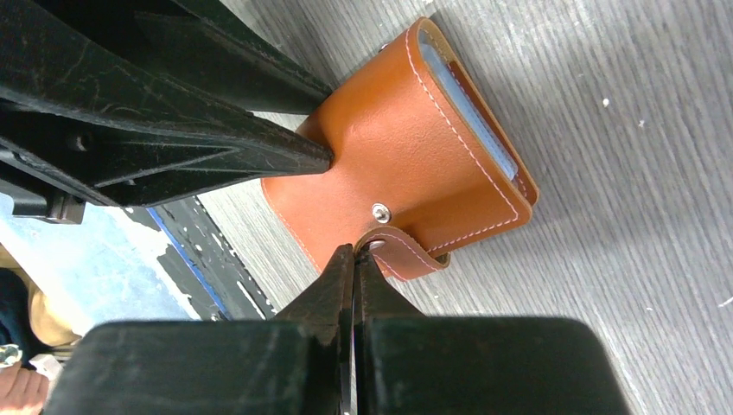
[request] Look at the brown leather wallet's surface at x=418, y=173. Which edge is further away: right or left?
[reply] Left
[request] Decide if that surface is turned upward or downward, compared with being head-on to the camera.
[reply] Down
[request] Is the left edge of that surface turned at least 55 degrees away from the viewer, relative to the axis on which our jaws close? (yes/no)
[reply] No
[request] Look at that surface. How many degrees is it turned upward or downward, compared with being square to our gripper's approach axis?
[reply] 15 degrees up
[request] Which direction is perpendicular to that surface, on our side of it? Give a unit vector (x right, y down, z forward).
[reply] x=-0.53, y=0.47, z=-0.70
